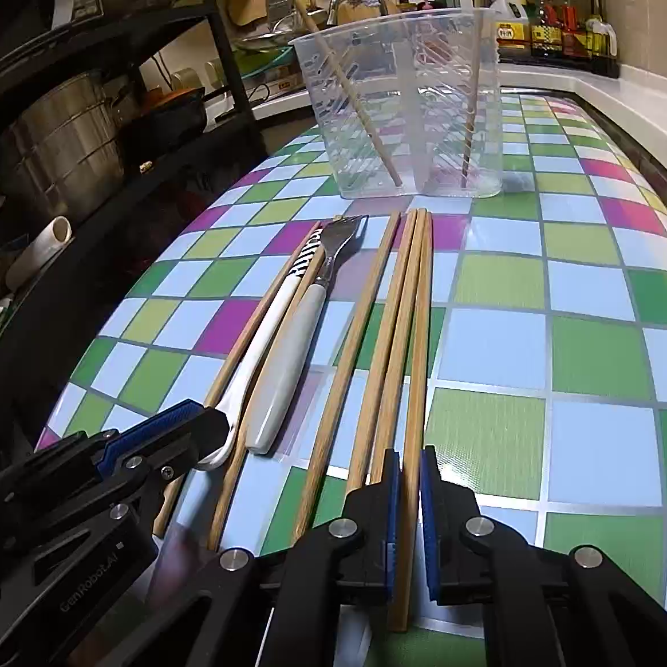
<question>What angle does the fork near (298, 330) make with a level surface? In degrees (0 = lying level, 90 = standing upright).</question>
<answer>0°</answer>
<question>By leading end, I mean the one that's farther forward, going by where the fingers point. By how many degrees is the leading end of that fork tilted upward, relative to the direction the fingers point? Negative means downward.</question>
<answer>42</answer>
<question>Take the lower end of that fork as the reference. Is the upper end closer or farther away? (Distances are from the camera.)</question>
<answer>Farther away</answer>
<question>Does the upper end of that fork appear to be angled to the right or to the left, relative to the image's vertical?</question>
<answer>Right</answer>
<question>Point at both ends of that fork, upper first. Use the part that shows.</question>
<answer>(352, 212) and (253, 452)</answer>
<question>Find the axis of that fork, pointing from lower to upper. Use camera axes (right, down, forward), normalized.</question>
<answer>[0.25, -0.76, 0.60]</answer>
